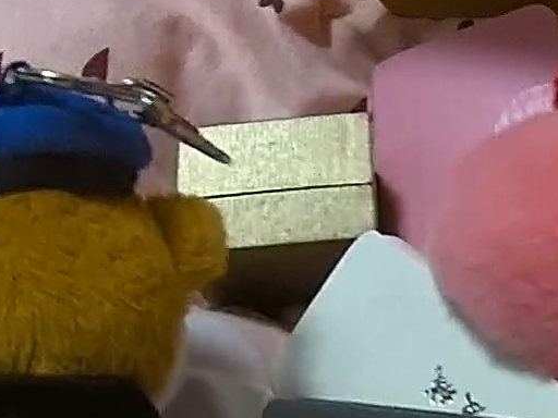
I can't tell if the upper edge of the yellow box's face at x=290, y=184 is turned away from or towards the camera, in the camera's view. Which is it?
Away
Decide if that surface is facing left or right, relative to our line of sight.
Left
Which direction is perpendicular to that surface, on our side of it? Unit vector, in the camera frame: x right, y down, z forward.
(-0.16, -0.42, -0.89)
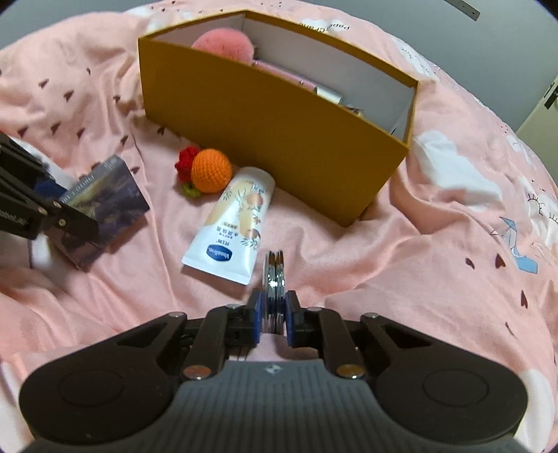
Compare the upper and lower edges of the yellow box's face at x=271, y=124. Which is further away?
Lower
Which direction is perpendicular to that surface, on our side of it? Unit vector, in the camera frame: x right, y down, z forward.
(-0.48, 0.67, -0.57)
